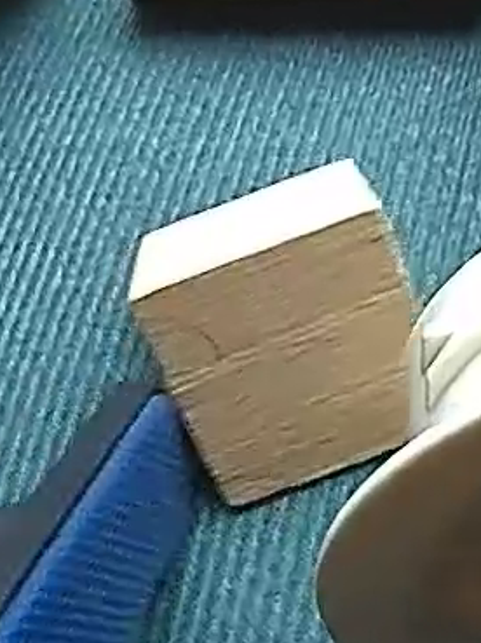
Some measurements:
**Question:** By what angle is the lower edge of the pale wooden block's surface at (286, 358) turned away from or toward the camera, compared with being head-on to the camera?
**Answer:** away by 15°

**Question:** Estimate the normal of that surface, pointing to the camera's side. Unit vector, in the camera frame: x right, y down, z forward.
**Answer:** x=-0.01, y=0.23, z=-0.97

